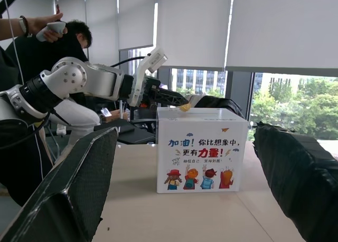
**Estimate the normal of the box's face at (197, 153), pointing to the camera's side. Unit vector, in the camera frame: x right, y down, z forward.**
(0.12, 0.16, -0.98)

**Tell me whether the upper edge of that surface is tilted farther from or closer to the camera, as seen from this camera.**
Closer

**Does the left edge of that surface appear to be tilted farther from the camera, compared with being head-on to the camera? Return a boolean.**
False

